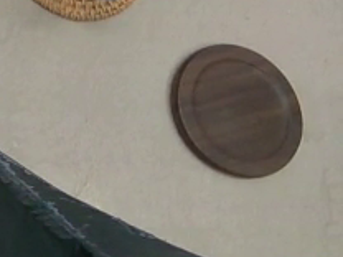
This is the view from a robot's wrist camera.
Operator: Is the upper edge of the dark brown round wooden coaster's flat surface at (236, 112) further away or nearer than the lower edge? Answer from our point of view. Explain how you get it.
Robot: Normal (right, down, forward): [0.55, -0.19, -0.82]
Result: further away
